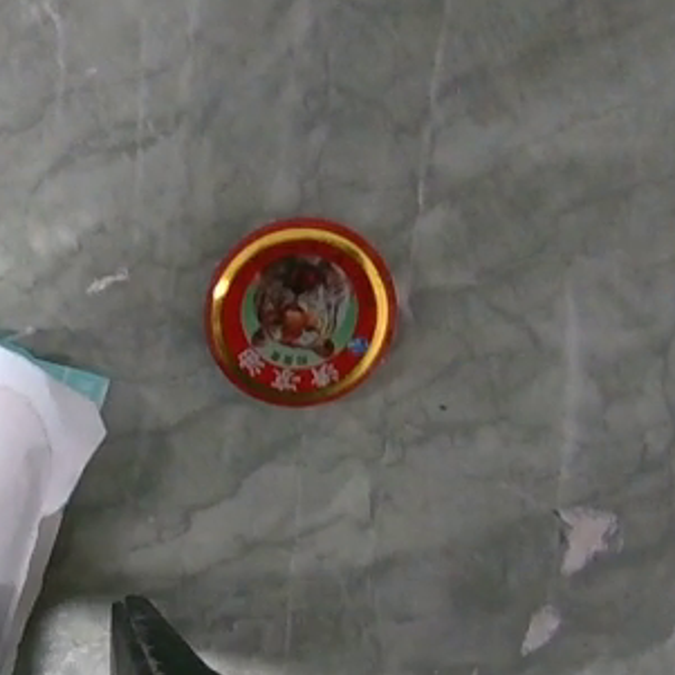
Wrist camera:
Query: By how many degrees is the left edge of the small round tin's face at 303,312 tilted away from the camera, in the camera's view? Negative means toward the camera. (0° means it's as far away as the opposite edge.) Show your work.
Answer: Normal (right, down, forward): (0.03, 0.13, -0.99)
Result: 0
